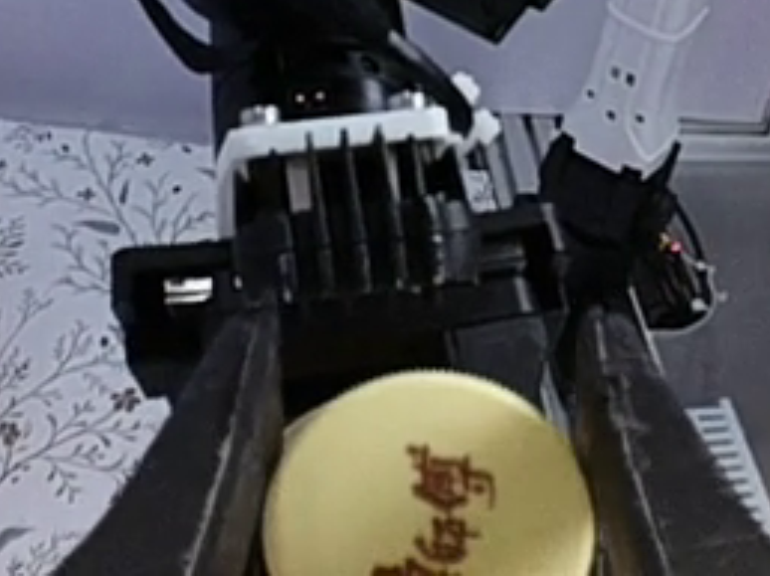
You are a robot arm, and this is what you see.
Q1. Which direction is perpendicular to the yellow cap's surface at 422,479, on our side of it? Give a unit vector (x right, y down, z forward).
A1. x=0.06, y=-0.37, z=-0.93

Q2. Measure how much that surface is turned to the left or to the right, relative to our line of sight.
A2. 5 deg to the right

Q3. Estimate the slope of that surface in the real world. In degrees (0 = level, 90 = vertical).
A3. 23 deg

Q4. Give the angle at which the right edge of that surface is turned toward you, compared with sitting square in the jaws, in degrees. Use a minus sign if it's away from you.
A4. -6

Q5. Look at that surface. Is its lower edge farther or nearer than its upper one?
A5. nearer

